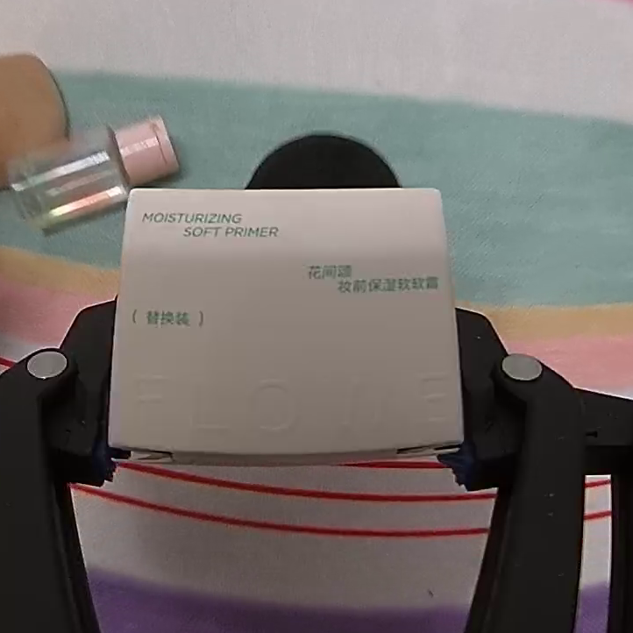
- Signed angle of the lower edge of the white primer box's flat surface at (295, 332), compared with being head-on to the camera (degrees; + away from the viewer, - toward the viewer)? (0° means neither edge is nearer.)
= -6
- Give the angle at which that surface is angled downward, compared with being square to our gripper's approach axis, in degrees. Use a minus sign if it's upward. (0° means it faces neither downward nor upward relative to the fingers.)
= -43
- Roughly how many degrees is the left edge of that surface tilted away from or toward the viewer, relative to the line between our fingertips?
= 0°
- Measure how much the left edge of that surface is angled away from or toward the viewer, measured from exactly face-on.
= 2° toward
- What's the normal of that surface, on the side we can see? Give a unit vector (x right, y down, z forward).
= (0.07, -0.13, -0.99)
